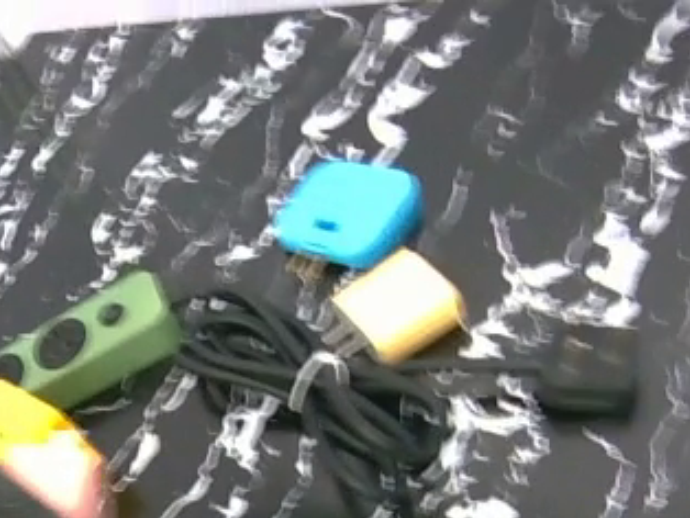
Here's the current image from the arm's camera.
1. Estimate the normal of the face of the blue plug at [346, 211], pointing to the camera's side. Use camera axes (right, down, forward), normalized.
x=-0.29, y=-0.60, z=-0.74
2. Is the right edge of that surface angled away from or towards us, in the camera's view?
Towards
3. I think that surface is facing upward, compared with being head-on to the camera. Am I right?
Yep
